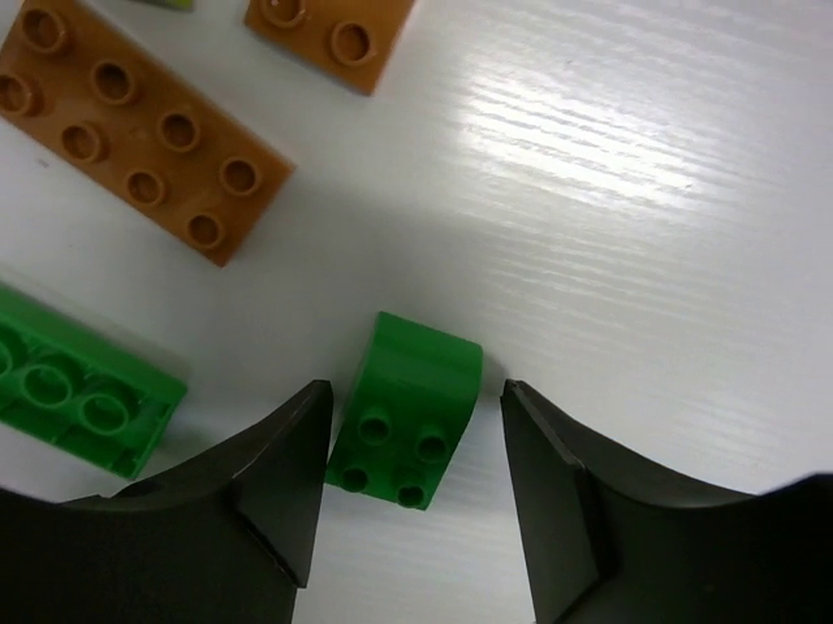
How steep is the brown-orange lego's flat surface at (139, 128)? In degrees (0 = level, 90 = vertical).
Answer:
1°
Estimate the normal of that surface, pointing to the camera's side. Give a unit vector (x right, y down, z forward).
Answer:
x=0.01, y=0.33, z=-0.94
